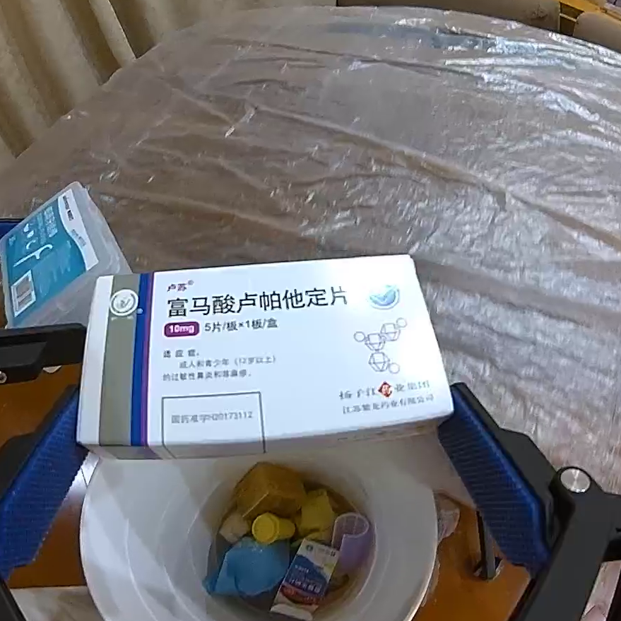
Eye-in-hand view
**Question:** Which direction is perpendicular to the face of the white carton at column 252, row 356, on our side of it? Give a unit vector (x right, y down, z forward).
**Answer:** [0.08, -0.50, -0.86]

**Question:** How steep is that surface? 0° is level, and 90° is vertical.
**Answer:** 13 deg

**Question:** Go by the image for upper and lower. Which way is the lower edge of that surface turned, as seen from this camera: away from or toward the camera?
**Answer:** Toward the camera

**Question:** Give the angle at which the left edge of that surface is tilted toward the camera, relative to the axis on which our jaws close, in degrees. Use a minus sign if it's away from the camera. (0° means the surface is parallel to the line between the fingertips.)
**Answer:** 0

